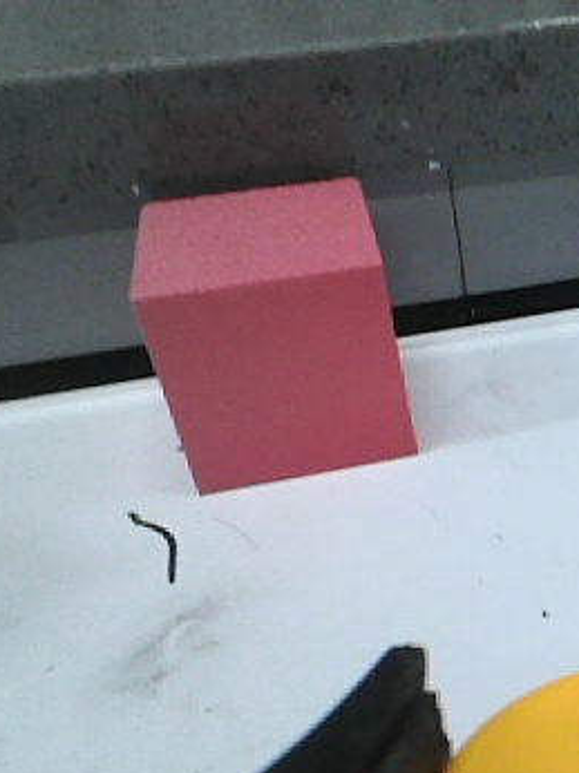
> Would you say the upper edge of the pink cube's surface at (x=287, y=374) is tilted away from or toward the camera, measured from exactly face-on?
toward
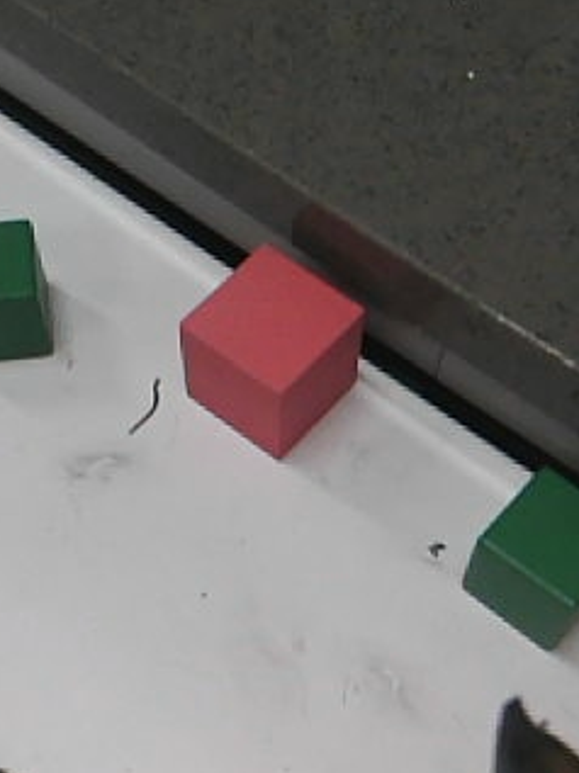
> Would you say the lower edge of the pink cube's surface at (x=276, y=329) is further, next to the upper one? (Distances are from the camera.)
nope
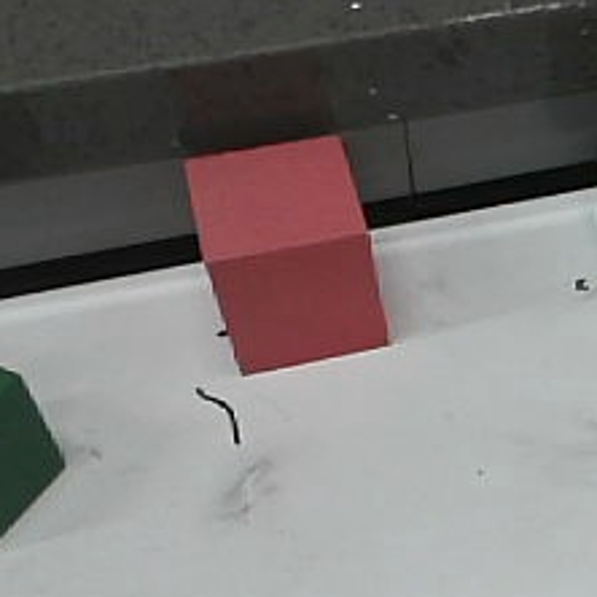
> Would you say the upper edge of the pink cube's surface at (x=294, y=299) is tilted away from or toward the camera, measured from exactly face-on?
toward
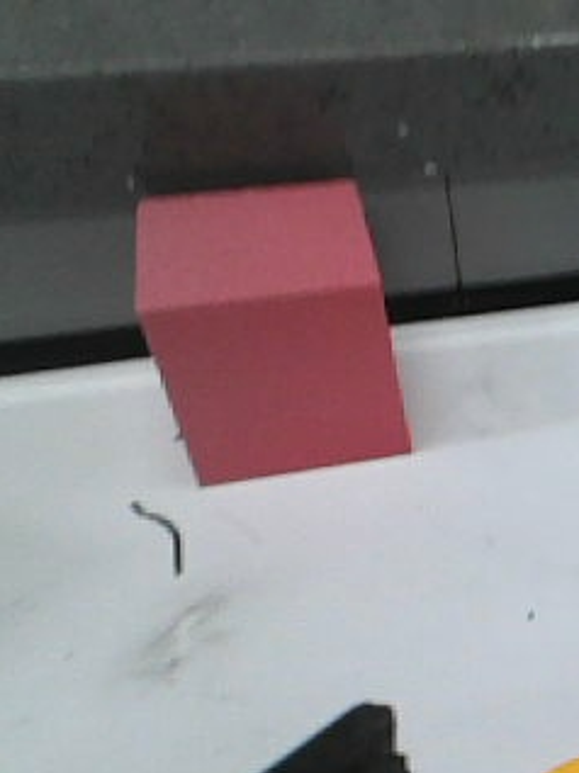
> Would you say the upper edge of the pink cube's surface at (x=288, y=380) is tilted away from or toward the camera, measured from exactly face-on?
toward
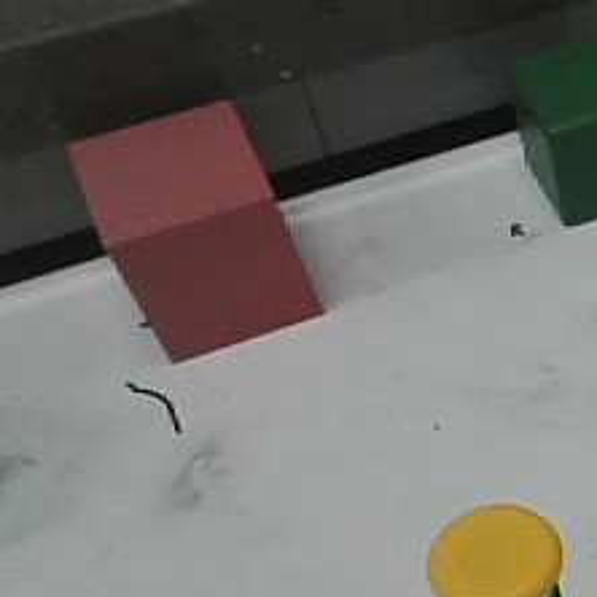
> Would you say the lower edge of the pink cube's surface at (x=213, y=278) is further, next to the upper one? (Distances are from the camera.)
yep
